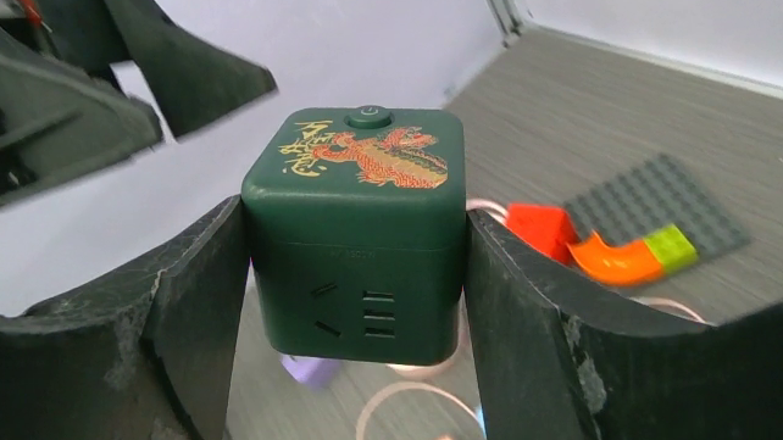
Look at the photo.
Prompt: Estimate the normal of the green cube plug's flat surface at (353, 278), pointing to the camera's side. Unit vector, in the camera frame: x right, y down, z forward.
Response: x=-0.12, y=0.54, z=-0.83

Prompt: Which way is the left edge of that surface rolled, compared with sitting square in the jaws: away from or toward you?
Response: away

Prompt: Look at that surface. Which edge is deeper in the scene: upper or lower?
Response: lower

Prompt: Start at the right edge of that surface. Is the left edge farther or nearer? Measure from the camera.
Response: farther

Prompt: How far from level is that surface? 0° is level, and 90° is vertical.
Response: 71 deg

